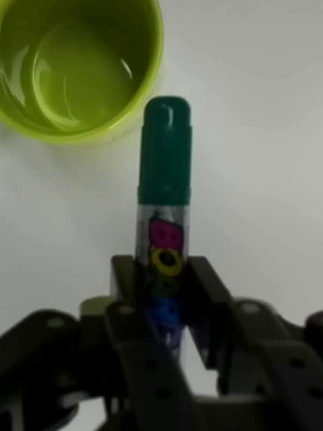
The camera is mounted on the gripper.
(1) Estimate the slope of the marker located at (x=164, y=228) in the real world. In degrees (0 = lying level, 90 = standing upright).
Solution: 11 degrees
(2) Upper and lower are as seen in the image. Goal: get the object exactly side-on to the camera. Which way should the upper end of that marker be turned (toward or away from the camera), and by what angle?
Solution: Turn it 4 degrees toward the camera
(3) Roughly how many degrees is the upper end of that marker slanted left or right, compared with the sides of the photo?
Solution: 1 degree right
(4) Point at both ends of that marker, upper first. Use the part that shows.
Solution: (x=166, y=96) and (x=162, y=358)
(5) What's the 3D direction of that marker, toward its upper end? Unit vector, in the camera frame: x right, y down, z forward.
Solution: x=0.02, y=-1.00, z=0.09
